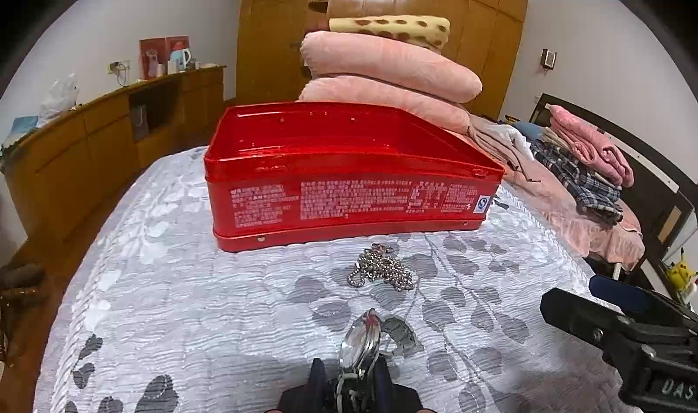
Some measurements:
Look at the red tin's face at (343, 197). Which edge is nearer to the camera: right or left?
left
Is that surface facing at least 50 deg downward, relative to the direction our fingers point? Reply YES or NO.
NO
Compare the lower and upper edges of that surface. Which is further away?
lower
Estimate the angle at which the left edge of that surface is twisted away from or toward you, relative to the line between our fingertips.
18 deg toward
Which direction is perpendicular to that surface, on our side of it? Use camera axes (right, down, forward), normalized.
(0.31, 0.50, -0.80)
